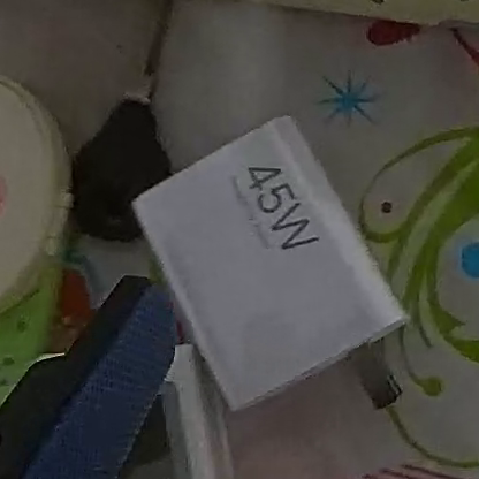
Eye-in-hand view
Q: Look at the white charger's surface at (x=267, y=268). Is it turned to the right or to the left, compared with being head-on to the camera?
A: to the left
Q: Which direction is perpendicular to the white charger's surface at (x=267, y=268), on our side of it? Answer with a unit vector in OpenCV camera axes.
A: x=-0.33, y=-0.10, z=-0.94
